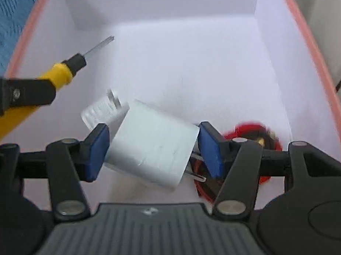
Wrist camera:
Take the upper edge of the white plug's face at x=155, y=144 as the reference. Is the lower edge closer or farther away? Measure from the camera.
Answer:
Closer.
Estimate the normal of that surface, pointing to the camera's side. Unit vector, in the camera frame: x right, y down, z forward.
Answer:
(0.08, -0.39, -0.92)
